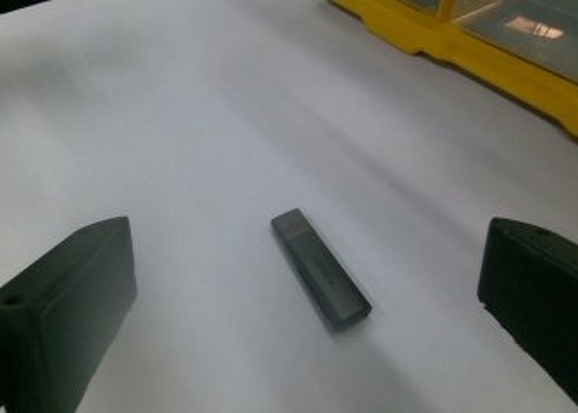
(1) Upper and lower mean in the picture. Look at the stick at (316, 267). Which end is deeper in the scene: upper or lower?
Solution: the upper end
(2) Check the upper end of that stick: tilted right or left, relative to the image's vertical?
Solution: left
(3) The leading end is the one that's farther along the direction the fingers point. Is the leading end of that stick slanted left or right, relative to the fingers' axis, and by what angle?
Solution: left by 29°
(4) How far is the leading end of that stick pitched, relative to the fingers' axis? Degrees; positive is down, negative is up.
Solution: -28
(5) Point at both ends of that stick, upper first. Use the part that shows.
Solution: (280, 214) and (355, 324)
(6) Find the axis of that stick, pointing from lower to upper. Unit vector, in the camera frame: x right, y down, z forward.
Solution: x=-0.46, y=-0.65, z=0.60
